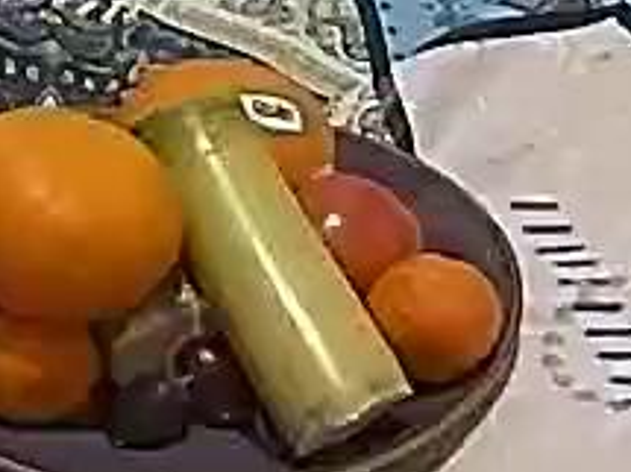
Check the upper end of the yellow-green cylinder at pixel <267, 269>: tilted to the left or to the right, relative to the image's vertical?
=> Left.
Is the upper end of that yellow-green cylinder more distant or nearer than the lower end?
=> More distant.
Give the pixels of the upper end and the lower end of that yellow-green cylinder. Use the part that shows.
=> <188, 96> and <349, 439>
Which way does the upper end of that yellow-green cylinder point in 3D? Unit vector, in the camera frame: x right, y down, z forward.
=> x=-0.39, y=-0.85, z=0.36
